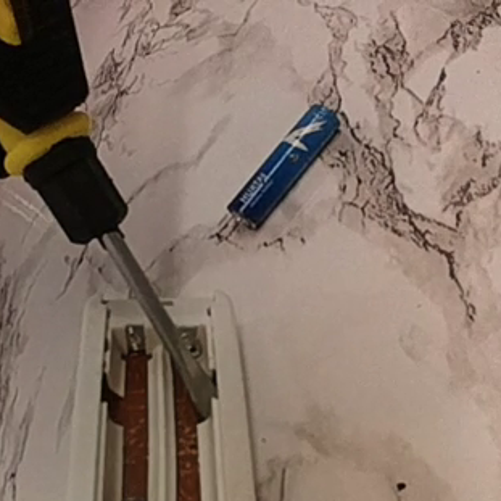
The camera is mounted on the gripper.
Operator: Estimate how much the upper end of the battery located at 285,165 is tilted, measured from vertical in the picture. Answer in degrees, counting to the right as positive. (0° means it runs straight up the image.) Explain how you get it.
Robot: Ends: upper 329,109; lower 241,222
Result: 38
